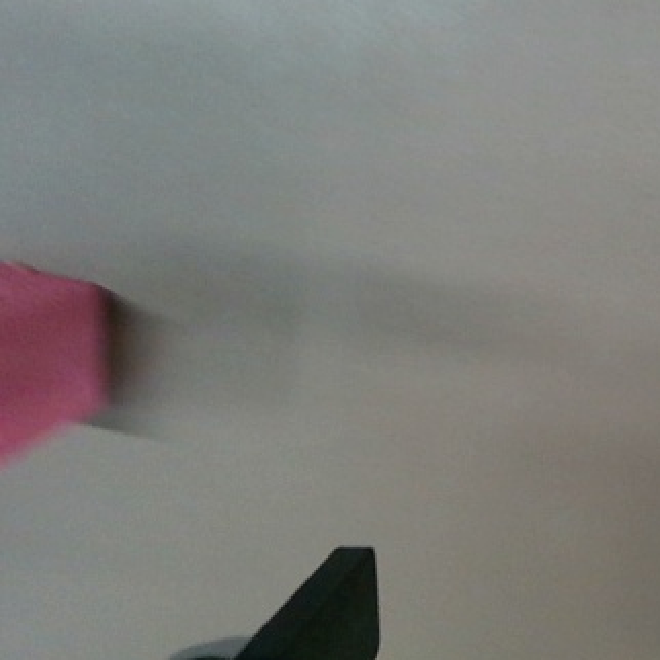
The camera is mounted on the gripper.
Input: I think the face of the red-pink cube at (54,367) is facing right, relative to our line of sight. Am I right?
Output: Yes.
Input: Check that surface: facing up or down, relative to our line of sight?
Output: Down.
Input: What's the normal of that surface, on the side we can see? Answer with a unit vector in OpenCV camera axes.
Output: (0.89, 0.23, -0.40)
